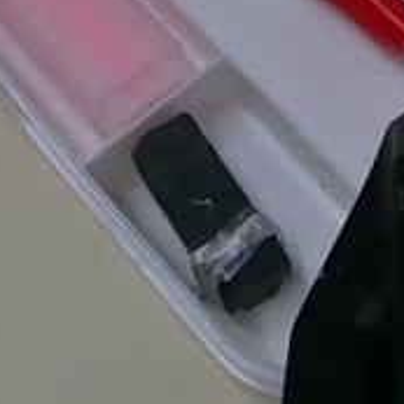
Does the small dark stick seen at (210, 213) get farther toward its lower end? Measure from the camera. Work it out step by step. Ends: lower (265, 300); upper (155, 127)
Axis, upper to lower (right, down, forward): (0.53, 0.82, -0.24)
Result: Nope
